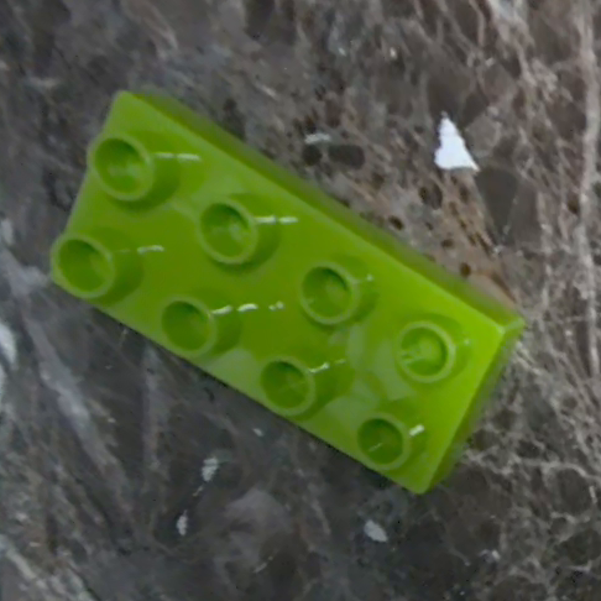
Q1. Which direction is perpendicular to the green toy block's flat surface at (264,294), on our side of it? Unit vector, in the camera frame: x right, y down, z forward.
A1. [-0.52, 0.12, -0.84]

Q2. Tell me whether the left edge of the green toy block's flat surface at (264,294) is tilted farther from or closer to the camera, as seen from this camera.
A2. farther

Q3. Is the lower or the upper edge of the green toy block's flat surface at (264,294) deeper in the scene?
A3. lower

